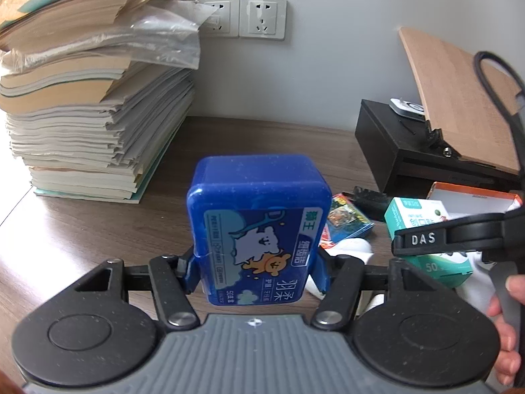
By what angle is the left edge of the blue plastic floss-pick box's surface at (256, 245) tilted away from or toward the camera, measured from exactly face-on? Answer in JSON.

{"direction": "toward", "degrees": 7}

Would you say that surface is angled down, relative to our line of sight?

Yes

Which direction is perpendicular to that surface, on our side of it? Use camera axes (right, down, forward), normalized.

[0.11, 0.56, -0.82]

